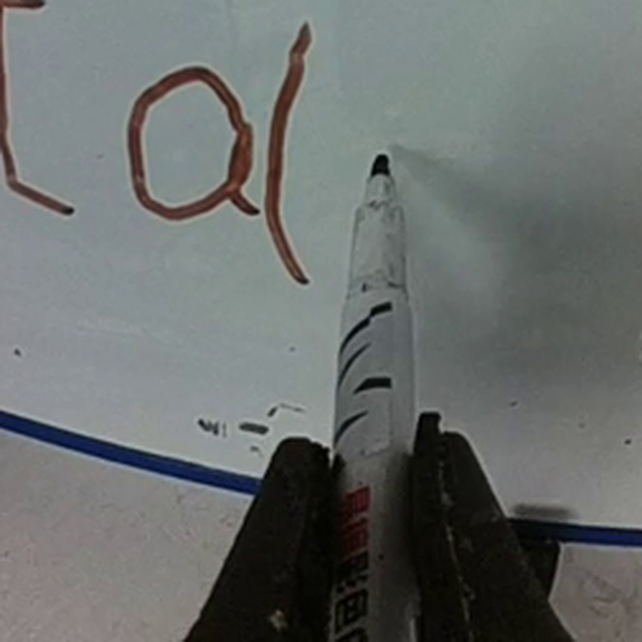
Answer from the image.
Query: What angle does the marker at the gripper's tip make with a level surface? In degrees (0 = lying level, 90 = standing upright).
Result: 27°
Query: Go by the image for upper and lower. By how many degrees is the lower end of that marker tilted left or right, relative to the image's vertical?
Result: left by 1°
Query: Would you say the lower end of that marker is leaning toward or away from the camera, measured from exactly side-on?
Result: toward the camera
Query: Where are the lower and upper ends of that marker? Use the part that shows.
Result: (370,641) and (380,156)
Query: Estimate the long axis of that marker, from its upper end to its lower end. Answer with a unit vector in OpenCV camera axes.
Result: x=-0.07, y=0.65, z=-0.76
